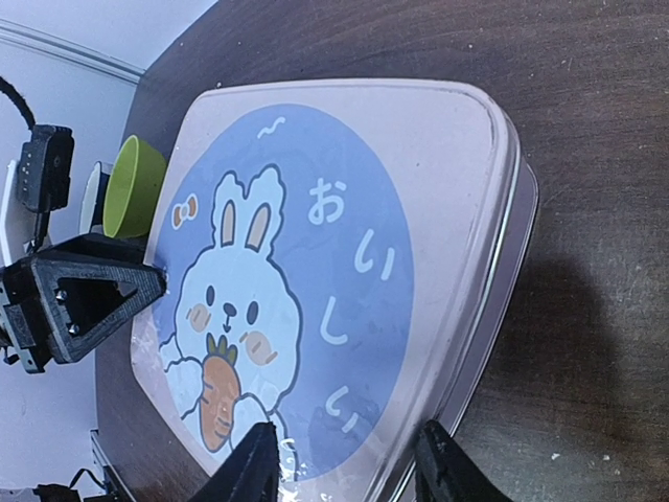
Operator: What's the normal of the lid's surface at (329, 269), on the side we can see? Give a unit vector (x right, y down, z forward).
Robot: x=-0.61, y=-0.11, z=-0.79
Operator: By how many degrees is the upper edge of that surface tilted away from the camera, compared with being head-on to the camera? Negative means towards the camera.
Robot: 5
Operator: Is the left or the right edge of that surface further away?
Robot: left
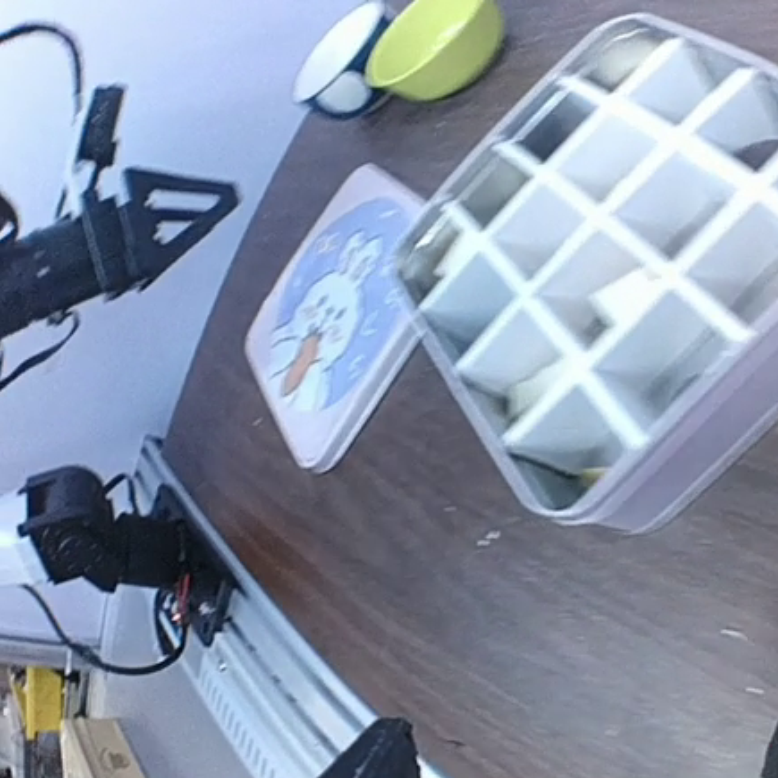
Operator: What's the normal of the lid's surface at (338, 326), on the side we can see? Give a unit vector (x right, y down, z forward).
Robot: x=-0.73, y=-0.29, z=-0.62
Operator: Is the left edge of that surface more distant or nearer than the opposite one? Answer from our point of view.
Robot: more distant
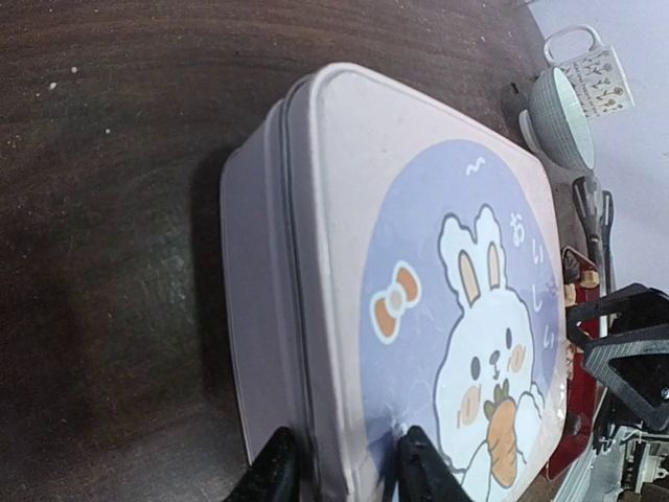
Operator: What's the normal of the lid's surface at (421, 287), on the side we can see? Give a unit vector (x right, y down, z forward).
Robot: x=0.61, y=-0.13, z=-0.78
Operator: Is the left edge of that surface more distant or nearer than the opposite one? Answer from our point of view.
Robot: nearer
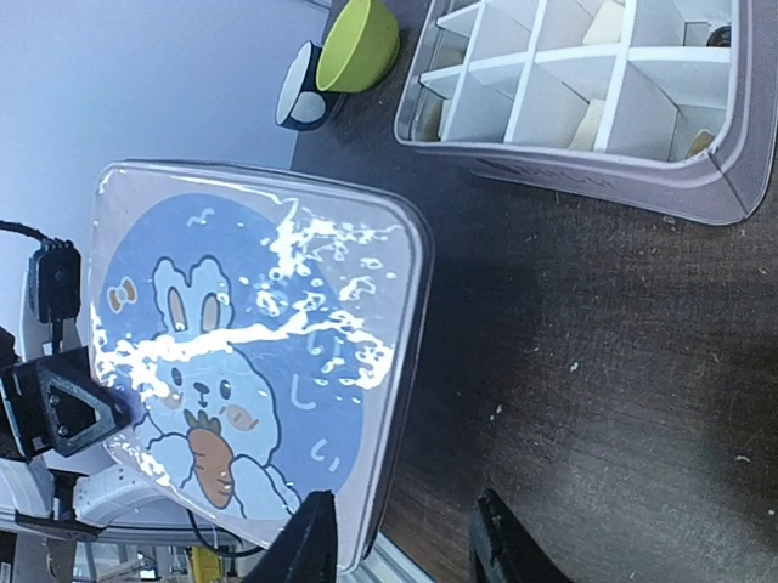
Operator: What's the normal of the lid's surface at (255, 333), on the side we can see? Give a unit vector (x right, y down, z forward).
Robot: x=-0.28, y=0.15, z=-0.95
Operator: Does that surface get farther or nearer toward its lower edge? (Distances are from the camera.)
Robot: farther
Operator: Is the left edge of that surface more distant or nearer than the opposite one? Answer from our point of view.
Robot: more distant
